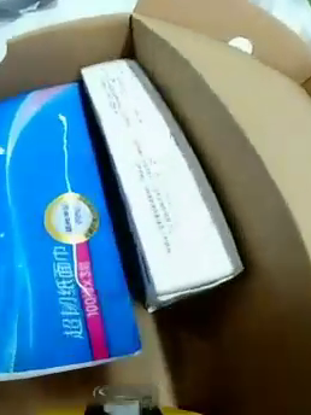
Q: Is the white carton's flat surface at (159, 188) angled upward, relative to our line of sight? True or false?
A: true
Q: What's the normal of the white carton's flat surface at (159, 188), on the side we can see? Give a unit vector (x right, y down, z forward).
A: (0.06, -0.46, -0.88)
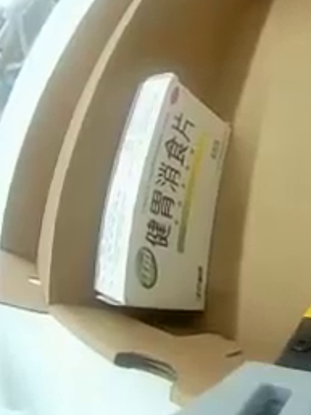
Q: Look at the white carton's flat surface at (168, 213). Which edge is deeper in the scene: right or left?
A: the right edge
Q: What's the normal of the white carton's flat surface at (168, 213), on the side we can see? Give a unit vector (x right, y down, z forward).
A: (0.65, 0.06, -0.75)
